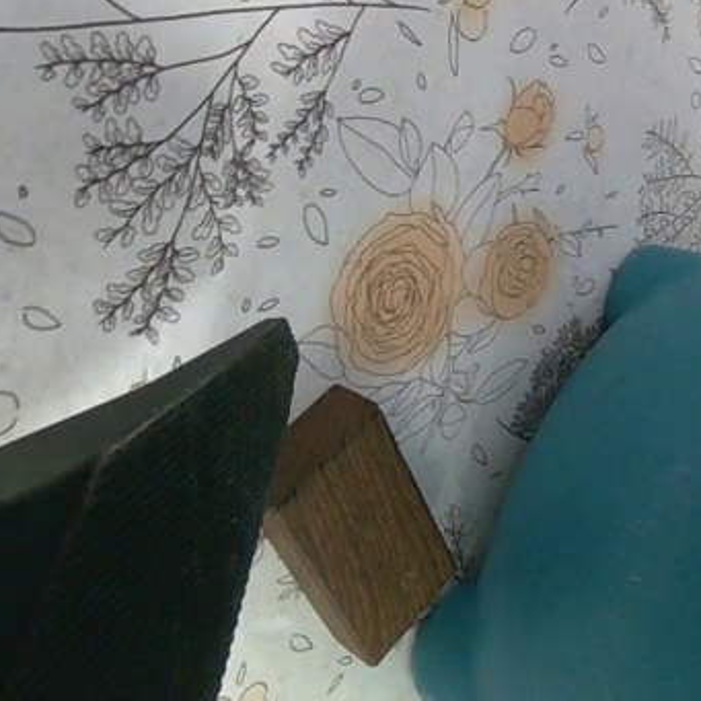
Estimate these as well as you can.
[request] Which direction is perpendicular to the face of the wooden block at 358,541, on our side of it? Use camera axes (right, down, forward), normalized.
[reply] (0.61, 0.31, -0.73)
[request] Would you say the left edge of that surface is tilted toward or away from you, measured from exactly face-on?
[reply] Toward.
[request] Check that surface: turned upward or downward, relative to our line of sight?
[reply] Down.
